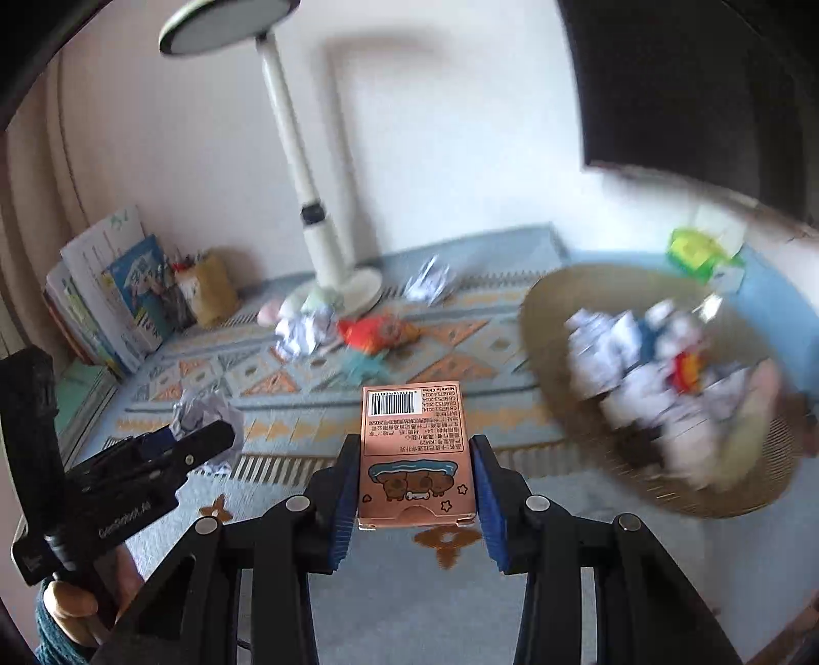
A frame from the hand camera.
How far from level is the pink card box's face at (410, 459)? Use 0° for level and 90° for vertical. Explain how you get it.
Normal (right, down, forward): (-0.06, -0.63, -0.77)
Up: (-0.18, -0.80, -0.58)
Result: 16°

